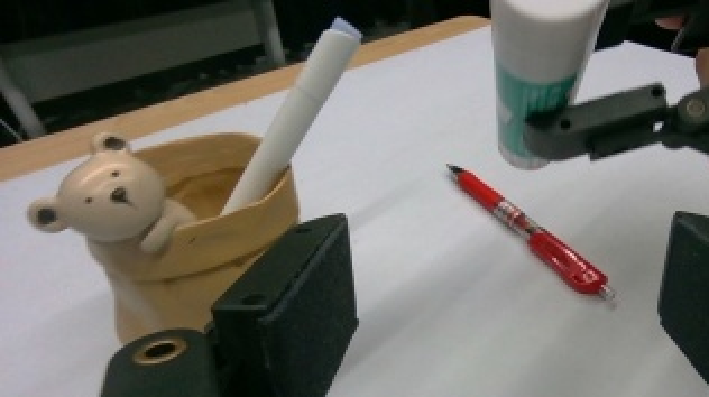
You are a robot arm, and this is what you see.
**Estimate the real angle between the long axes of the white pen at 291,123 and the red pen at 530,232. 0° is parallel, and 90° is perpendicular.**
86°

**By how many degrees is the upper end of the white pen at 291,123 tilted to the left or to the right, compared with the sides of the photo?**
31° to the right

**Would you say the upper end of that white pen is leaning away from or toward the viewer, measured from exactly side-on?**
toward the viewer

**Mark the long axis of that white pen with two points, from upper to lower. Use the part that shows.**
350,25 and 234,220

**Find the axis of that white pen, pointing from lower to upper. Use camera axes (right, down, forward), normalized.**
(0.53, -0.79, -0.31)

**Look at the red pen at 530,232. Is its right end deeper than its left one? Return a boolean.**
false

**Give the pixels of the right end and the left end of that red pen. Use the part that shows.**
610,300 and 450,165

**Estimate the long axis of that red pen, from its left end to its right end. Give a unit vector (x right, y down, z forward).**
(0.39, 0.47, -0.79)

